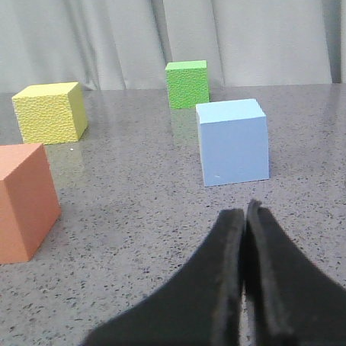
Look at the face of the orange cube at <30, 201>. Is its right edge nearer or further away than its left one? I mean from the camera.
Further away.

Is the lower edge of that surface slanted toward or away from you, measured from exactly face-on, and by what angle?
6° toward me.

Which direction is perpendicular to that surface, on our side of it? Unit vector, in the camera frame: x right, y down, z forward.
x=0.99, y=-0.07, z=-0.12

